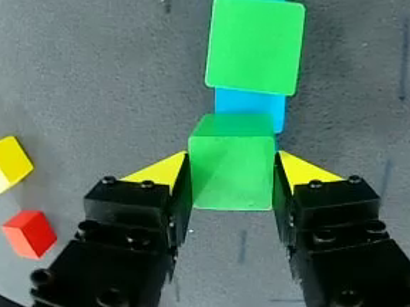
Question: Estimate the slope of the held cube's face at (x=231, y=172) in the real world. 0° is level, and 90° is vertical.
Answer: 4 degrees

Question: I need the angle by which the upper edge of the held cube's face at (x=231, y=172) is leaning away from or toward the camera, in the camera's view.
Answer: toward by 27 degrees

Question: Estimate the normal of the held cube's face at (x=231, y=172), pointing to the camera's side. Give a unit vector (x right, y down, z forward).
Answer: x=-0.14, y=0.39, z=-0.91

